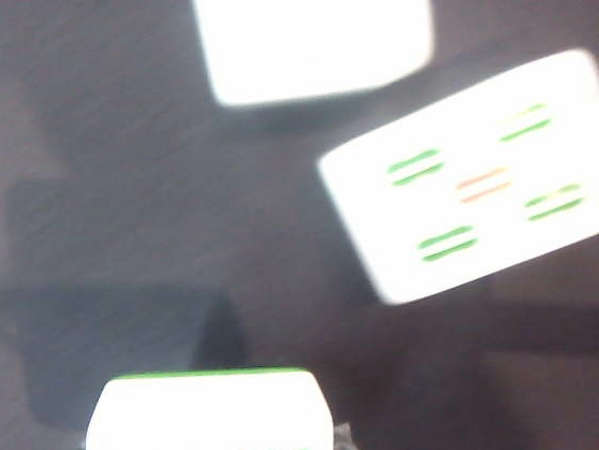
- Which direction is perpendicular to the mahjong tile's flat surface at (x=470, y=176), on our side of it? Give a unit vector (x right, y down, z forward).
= [0.00, 0.15, -0.99]
